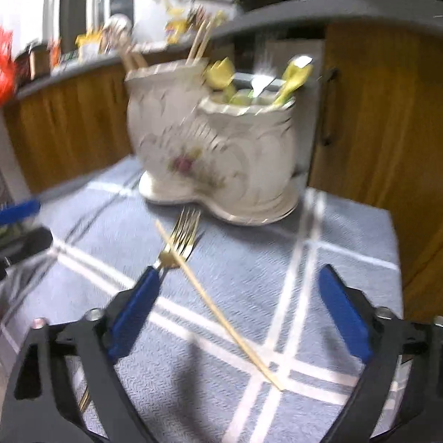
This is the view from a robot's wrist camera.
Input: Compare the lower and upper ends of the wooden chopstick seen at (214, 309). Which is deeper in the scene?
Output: the upper end
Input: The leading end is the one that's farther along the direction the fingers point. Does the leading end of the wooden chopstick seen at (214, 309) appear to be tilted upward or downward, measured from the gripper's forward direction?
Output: upward
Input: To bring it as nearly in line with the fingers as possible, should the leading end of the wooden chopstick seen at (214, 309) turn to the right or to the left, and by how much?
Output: turn it to the right by 39°
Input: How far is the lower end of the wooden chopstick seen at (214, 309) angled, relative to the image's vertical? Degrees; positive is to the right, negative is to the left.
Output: 37
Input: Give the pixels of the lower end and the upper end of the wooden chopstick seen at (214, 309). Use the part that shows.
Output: (283, 389) and (154, 220)
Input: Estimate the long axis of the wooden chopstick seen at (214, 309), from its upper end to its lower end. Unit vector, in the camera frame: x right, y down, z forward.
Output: [0.55, 0.56, -0.62]
